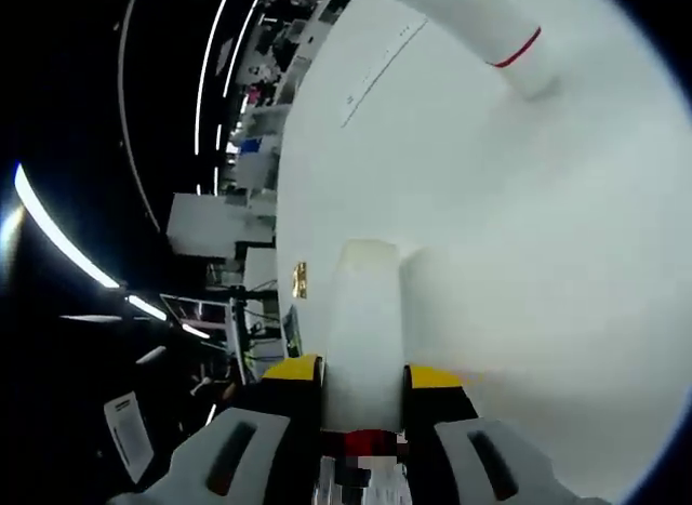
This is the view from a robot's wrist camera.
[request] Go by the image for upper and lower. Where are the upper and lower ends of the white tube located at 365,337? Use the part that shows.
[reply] 369,240 and 361,432
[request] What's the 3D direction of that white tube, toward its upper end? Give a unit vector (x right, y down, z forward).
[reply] [0.09, -0.75, 0.66]
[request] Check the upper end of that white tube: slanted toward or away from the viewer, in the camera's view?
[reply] Away from the viewer
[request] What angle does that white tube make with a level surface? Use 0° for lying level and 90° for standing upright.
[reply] 19°
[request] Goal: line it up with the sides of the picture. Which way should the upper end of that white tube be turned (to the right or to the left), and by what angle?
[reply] Turn it to the left by 2°
